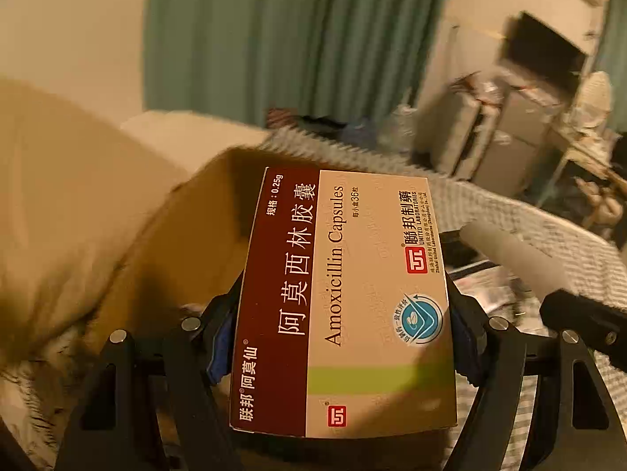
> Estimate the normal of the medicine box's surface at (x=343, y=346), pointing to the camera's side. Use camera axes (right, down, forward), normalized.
(-0.02, -0.52, -0.85)
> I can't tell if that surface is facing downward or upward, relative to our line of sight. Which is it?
Up.
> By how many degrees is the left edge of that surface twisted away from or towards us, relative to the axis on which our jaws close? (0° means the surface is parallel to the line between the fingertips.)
3° towards.
